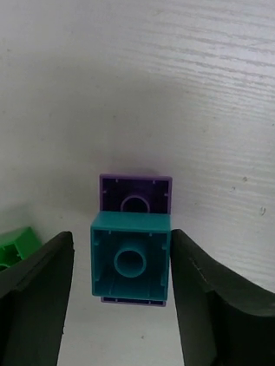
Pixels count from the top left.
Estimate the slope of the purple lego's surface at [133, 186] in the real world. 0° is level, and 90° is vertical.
2 deg.

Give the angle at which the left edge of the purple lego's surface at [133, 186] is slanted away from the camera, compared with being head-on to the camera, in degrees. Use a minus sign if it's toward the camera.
8

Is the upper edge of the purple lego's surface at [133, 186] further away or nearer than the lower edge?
Nearer.

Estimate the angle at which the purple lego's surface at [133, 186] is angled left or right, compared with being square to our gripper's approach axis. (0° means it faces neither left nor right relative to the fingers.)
Left by 9 deg.

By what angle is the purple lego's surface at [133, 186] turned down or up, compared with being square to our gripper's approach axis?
Up by 33 deg.

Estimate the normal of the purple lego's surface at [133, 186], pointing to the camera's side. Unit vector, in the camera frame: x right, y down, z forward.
(-0.12, 0.26, -0.96)

